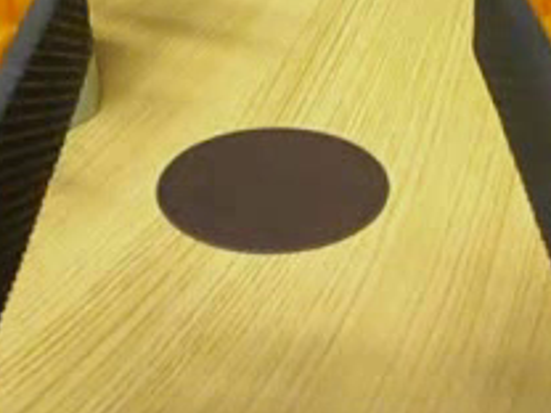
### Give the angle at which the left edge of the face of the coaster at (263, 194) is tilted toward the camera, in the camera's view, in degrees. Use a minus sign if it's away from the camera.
-4

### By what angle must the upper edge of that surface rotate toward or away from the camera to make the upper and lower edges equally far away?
Turn it toward the camera by 40 degrees.

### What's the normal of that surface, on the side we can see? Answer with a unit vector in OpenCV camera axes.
x=-0.04, y=-0.63, z=-0.78

